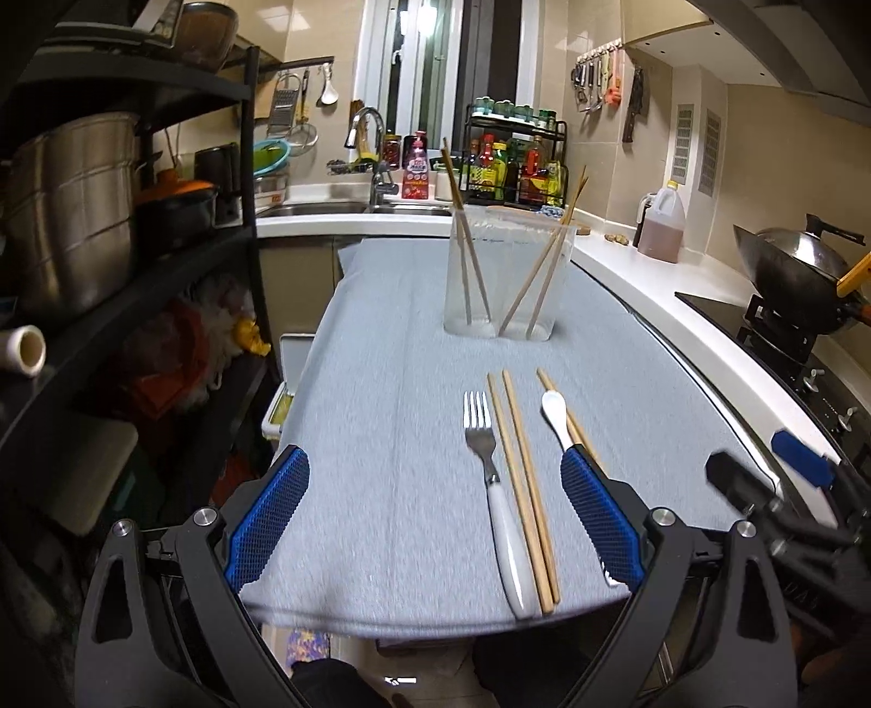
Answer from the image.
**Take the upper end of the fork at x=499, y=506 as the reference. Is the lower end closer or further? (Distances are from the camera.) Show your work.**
Ends: lower x=527, y=618; upper x=468, y=391
Axis, upper to lower (right, down, forward): (0.08, 0.50, -0.86)
Result: closer

